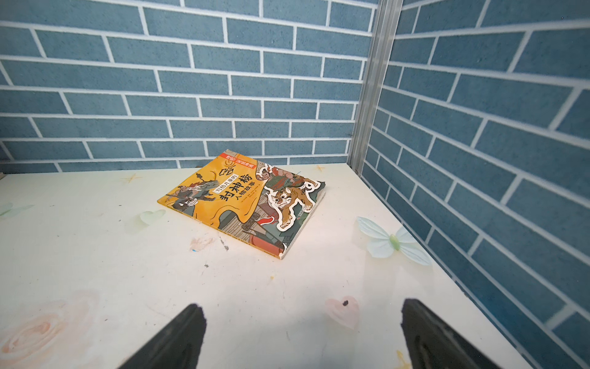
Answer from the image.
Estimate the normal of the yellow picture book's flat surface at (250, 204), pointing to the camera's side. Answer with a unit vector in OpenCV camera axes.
(0.04, -0.82, -0.57)
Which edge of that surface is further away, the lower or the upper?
the upper edge
